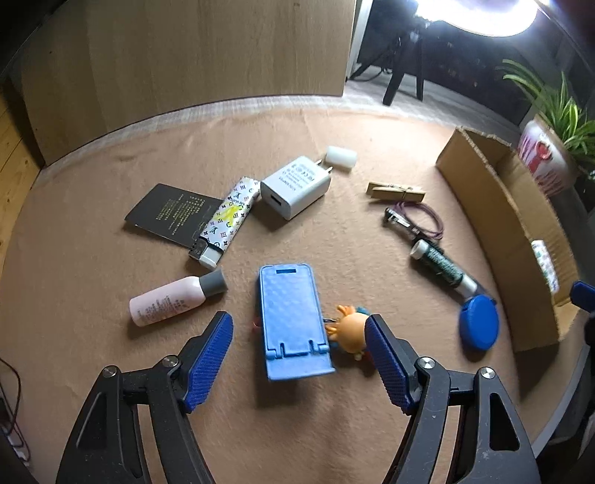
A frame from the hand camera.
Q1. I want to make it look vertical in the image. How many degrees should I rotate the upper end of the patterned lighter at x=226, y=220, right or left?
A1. turn it left by 32 degrees

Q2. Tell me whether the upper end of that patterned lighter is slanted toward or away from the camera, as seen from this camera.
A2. away from the camera

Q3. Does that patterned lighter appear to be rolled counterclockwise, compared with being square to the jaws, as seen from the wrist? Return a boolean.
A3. false

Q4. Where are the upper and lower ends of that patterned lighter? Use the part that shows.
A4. x=255, y=178 and x=201, y=264

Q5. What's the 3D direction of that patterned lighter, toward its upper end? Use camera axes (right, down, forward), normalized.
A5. (0.36, -0.81, 0.46)

